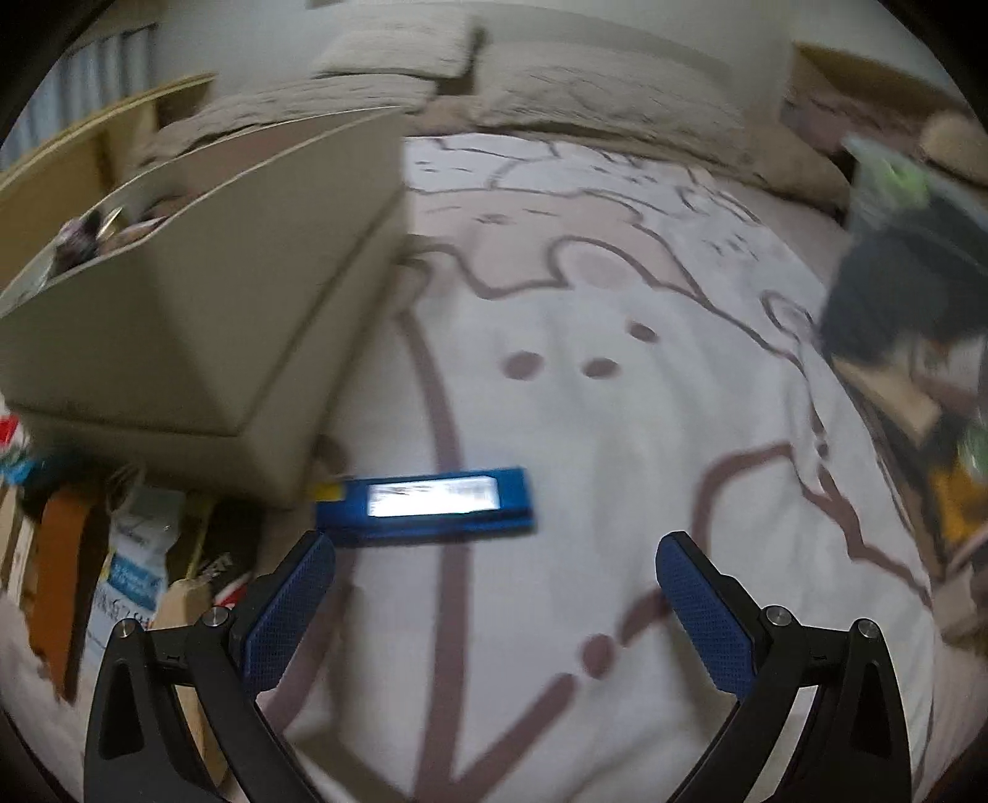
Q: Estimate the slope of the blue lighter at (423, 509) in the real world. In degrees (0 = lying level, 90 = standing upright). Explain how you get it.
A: Ends: right (531, 498); left (315, 516)
Axis, left to right (right, down, forward): (0.99, -0.09, 0.10)
Up: (0.02, -0.68, -0.74)
Result: 1 degree
